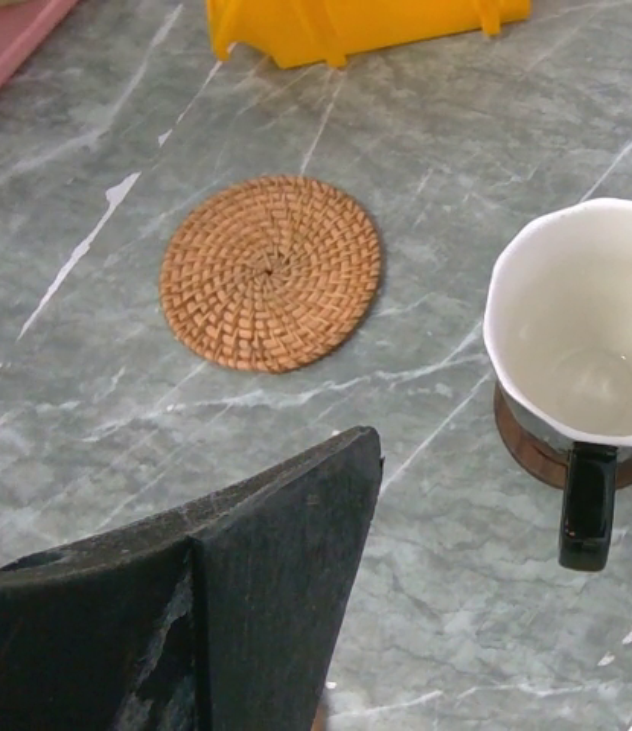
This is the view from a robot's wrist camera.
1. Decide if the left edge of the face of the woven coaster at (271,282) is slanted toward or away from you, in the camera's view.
away
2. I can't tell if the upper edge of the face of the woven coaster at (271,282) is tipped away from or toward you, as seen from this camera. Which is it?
away
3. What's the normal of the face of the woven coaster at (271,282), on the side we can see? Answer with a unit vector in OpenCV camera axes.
[-0.31, -0.30, -0.90]
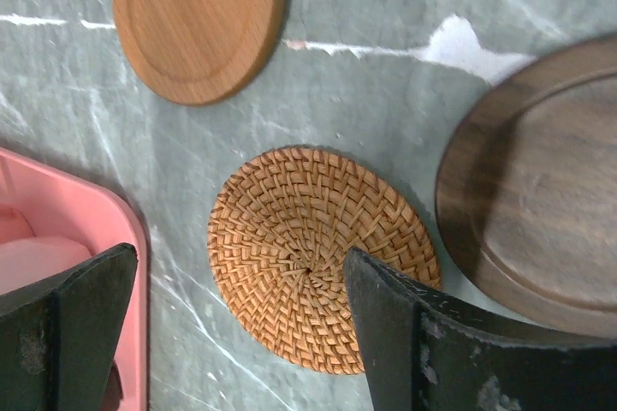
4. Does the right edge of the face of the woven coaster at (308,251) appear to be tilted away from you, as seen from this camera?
no
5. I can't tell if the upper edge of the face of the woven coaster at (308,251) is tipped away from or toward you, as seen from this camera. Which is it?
toward
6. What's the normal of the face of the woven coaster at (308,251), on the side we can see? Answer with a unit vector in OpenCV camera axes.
[-0.38, 0.22, -0.90]
